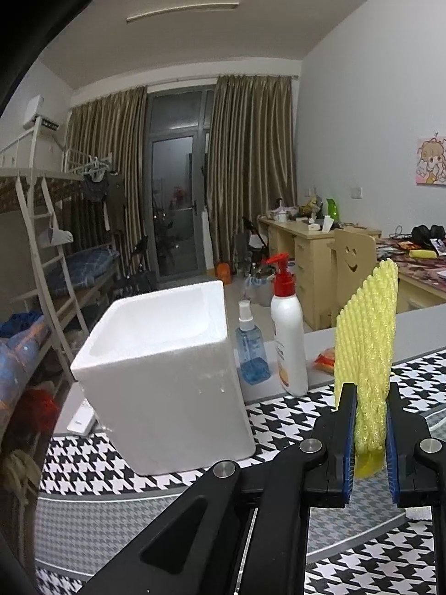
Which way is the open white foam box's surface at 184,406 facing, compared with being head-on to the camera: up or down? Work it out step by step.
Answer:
Normal (right, down, forward): (0.04, 0.34, -0.94)
Result: Down.
